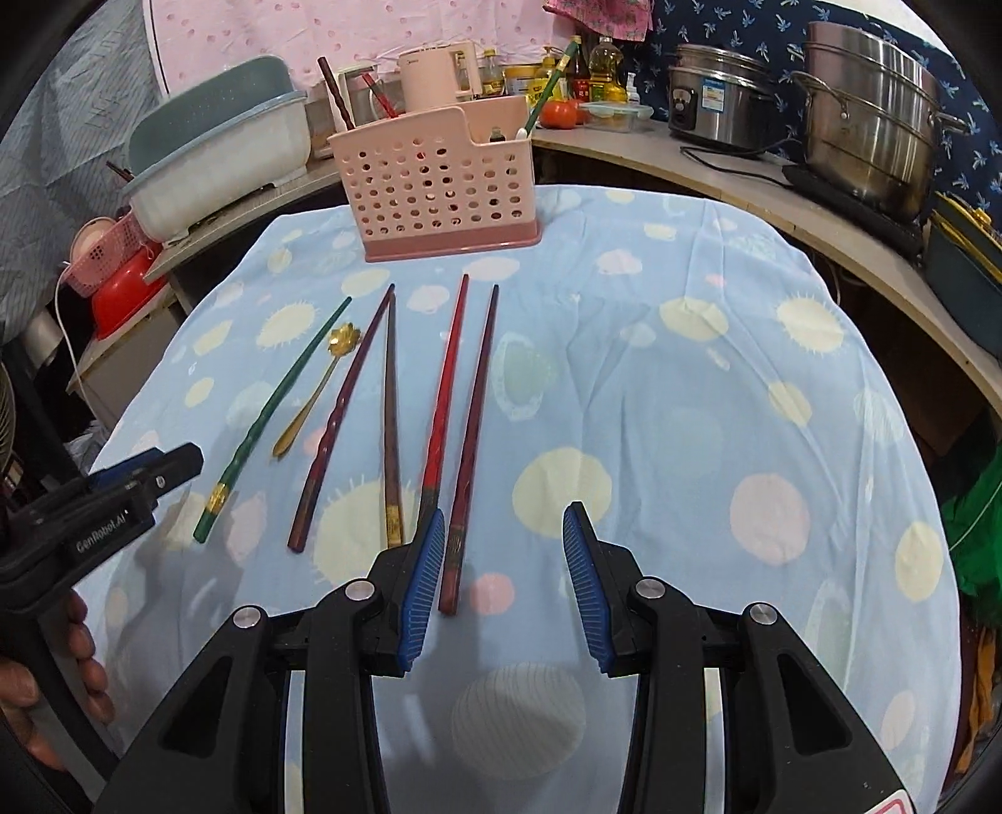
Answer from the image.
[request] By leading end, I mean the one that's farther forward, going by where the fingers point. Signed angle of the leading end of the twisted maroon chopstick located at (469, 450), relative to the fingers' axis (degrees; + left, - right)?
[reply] -5
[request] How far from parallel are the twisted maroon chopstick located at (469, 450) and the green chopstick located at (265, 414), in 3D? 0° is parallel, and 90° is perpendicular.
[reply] 5 deg
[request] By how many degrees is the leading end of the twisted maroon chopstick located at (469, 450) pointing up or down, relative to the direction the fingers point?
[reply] up by 36 deg
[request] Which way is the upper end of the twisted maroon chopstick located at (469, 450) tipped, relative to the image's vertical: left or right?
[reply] right
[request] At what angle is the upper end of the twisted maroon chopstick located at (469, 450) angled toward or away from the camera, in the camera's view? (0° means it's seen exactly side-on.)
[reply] away by 43 deg
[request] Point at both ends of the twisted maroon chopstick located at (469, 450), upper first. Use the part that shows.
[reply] (496, 285) and (446, 614)
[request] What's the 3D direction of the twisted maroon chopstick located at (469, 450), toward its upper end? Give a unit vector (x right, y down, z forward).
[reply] (0.08, -0.74, 0.66)
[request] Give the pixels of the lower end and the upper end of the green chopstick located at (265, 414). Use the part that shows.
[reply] (197, 541) and (350, 297)
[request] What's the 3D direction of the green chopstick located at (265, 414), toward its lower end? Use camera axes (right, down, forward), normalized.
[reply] (-0.17, 0.73, -0.67)
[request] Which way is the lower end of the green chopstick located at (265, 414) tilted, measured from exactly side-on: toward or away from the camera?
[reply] toward
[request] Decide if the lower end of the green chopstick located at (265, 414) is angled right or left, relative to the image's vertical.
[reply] left
